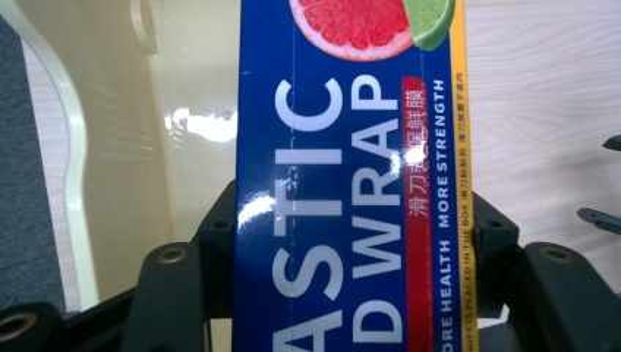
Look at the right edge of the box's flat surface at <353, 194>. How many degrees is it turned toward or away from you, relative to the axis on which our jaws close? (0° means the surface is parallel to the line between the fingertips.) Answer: 2 degrees away from me.
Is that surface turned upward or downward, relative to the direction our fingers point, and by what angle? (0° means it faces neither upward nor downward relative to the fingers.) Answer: 23 degrees upward.
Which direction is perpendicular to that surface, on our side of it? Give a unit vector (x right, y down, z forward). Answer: x=0.03, y=-0.07, z=-1.00
